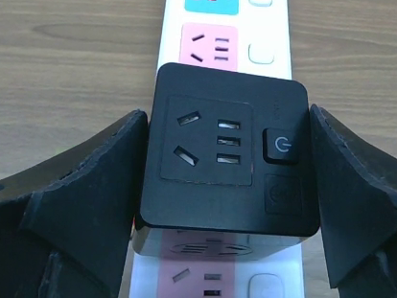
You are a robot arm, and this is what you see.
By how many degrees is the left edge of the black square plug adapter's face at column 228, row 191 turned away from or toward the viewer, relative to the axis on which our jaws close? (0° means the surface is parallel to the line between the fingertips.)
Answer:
toward by 16°
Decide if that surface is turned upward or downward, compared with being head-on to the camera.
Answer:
up
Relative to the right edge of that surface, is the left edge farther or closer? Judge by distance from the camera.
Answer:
closer
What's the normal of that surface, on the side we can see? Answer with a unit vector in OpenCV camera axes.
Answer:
x=0.17, y=-0.31, z=-0.93
